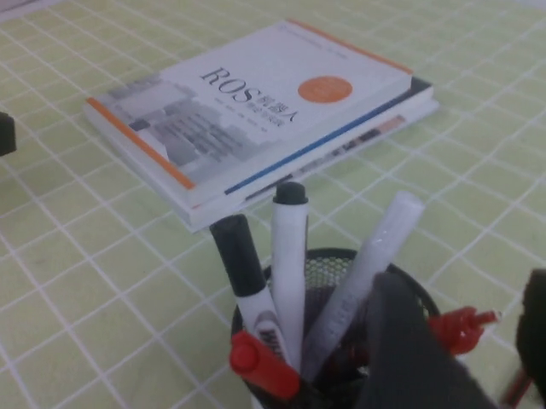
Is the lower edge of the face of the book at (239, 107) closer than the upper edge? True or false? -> True.
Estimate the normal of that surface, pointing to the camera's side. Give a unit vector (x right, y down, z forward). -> (-0.05, -0.74, -0.67)
